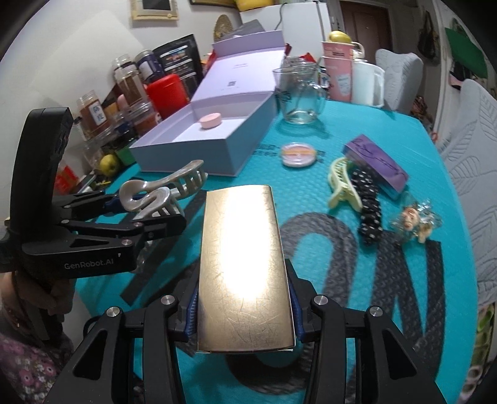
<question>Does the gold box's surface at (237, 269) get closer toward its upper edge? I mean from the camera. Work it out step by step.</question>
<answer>Normal (right, down, forward): [-0.07, -0.62, -0.78]
Result: No</answer>
